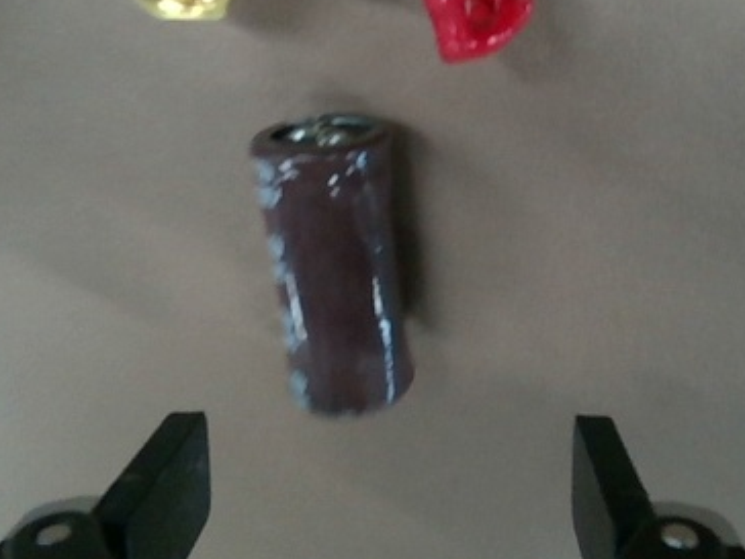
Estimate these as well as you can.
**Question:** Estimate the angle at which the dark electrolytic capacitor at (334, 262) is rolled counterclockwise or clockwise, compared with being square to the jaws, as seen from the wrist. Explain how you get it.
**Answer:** Ends: lower (353, 413); upper (316, 116)
Axis, upper to lower (right, down, forward): x=0.11, y=0.90, z=0.42
Fingers: x=0.08, y=-0.22, z=0.97
Result: Counterclockwise by 3 degrees

